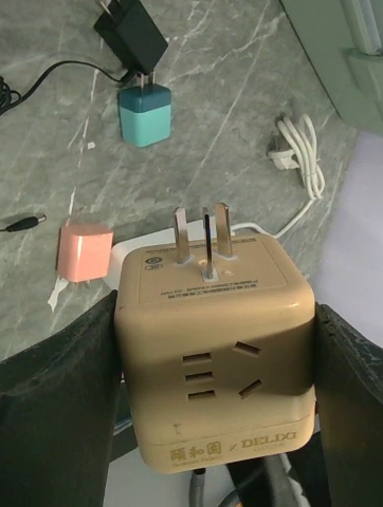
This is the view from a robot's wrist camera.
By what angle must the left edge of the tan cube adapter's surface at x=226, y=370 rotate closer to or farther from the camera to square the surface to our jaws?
Turn it 9° farther from the camera
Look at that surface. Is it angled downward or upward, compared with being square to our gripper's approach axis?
Up
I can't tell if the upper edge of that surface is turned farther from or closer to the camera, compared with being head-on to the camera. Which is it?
Closer
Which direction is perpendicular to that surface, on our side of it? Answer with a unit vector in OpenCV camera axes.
(0.05, 0.36, -0.93)
